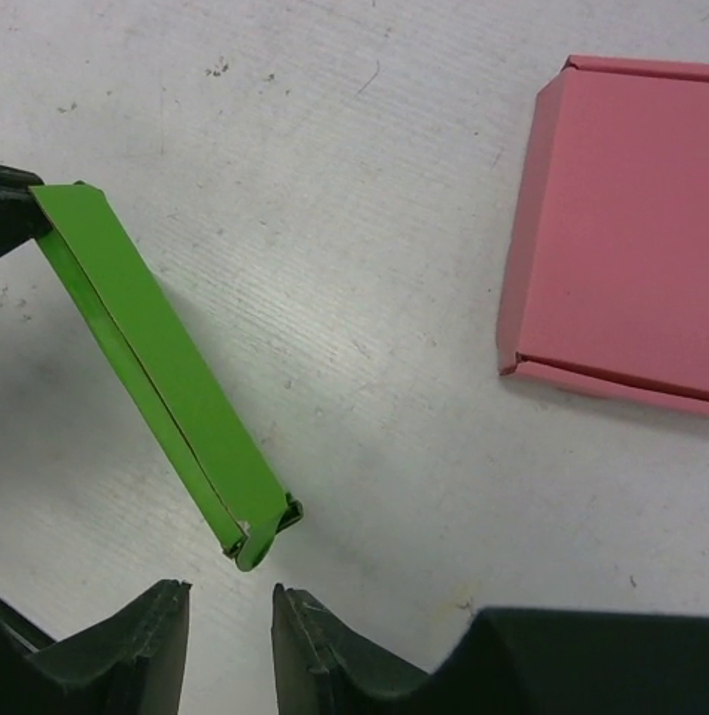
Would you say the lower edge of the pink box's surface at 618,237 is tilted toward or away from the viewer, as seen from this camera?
toward
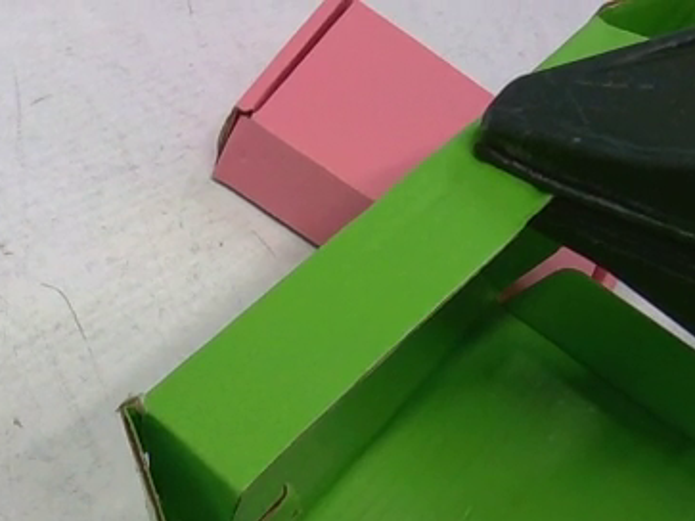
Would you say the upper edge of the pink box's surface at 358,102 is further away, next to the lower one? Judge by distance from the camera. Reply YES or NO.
YES
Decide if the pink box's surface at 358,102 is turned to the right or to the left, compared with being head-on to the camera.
right
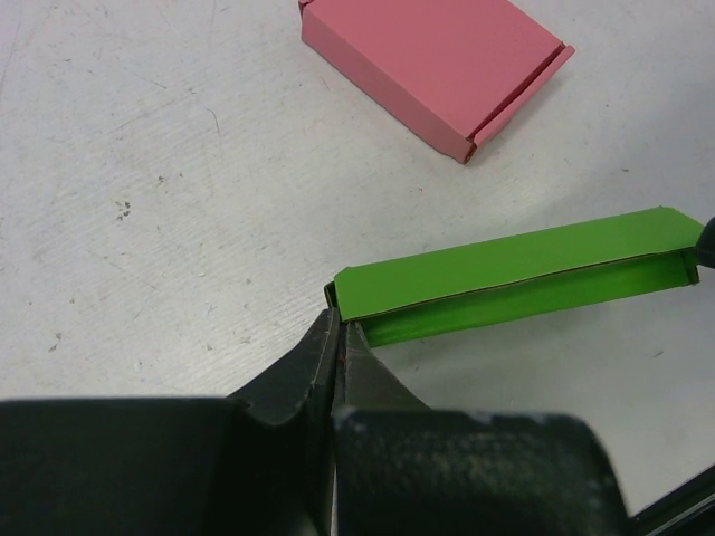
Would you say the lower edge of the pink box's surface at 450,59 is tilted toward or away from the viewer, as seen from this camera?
toward
